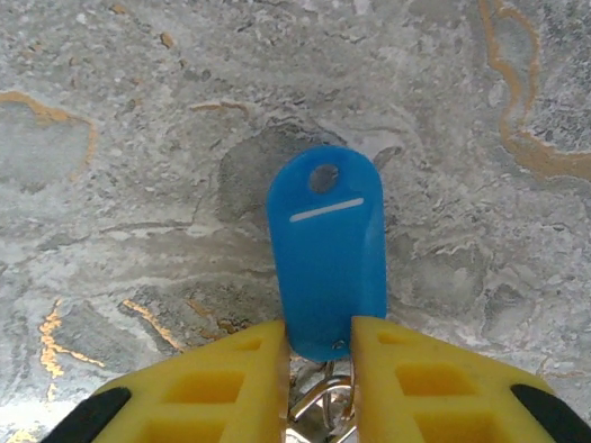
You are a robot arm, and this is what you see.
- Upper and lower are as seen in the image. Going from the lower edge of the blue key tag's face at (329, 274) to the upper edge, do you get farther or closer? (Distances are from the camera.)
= Closer.
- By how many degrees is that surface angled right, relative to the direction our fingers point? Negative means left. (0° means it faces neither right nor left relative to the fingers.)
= 4
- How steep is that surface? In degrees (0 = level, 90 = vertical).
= 7°.
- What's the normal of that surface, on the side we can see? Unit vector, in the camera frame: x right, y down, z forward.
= [0.03, 0.41, -0.91]
